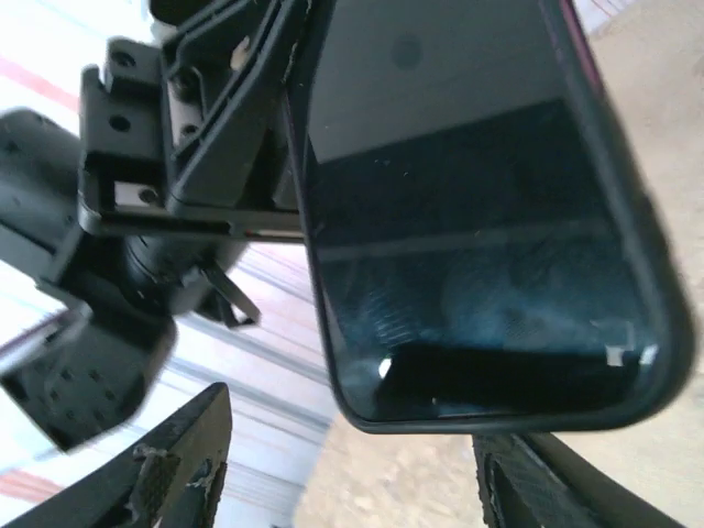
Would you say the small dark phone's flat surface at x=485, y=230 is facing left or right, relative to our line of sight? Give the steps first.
Normal (right, down, forward): (-0.77, -0.04, -0.64)
Result: left

